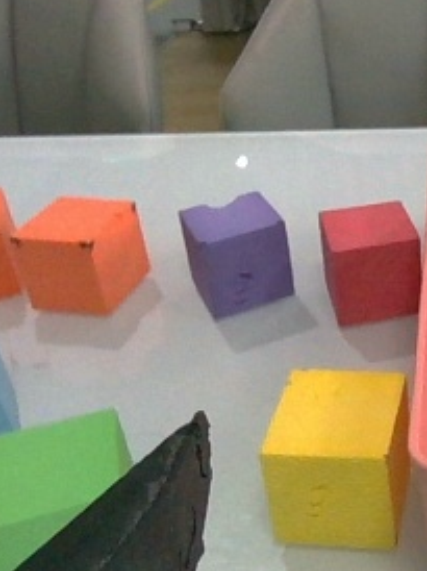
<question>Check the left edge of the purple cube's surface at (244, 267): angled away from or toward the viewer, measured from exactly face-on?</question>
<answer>Toward</answer>
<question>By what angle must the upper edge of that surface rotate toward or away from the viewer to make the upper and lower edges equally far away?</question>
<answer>Turn it 30 deg away from the viewer</answer>
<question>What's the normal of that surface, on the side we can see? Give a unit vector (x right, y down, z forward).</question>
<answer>(0.27, 0.50, -0.82)</answer>
